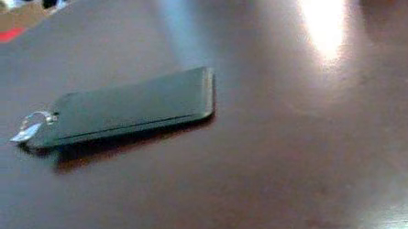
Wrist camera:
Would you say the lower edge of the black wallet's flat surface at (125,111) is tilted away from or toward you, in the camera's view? Toward me.
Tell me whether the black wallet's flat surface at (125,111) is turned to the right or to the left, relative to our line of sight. To the left.
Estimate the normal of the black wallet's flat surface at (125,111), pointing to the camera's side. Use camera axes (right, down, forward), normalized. x=-0.28, y=-0.81, z=-0.51
